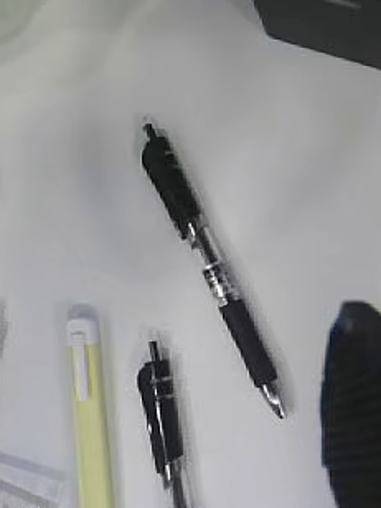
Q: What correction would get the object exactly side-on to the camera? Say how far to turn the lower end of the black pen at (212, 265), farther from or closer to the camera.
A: Turn it farther from the camera by 7°.
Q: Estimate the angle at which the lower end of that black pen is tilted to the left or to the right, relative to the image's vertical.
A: Right by 26°.
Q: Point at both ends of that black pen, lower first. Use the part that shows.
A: (285, 416) and (143, 125)
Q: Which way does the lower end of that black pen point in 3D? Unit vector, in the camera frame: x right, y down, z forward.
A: (0.43, 0.89, -0.14)
